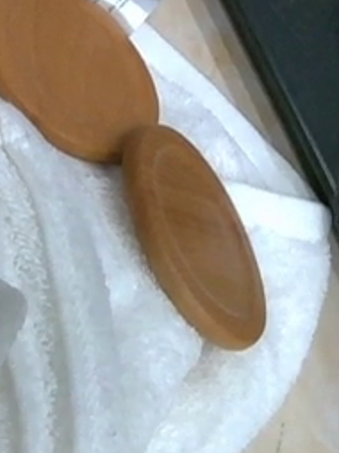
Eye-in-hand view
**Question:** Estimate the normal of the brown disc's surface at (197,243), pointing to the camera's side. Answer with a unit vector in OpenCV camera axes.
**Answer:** [0.83, -0.40, -0.38]

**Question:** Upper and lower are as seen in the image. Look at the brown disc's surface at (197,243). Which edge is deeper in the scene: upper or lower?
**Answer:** The upper edge

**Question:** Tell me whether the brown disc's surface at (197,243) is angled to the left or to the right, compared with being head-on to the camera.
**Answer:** To the right

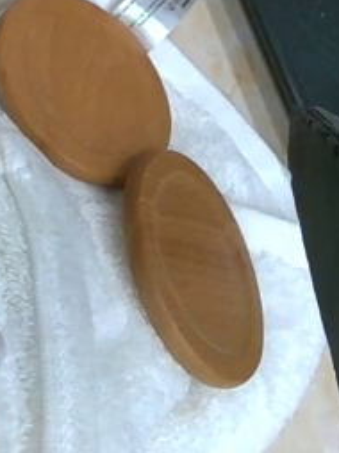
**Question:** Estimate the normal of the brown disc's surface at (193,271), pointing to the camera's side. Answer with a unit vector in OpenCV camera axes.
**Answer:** [0.82, -0.32, -0.48]

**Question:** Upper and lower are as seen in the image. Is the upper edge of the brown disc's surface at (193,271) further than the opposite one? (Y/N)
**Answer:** Y

